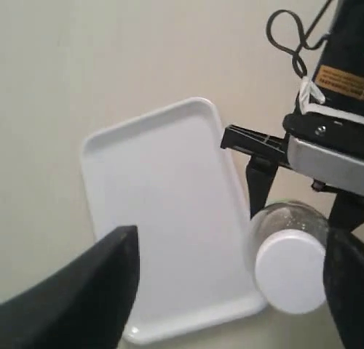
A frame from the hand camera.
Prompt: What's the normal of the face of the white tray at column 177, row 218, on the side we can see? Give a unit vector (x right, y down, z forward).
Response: [-0.36, -0.10, -0.93]

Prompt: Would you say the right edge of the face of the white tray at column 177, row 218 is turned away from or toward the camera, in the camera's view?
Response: toward the camera

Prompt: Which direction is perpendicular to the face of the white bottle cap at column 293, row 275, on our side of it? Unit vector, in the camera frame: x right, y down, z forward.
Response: [-0.31, -0.17, -0.94]

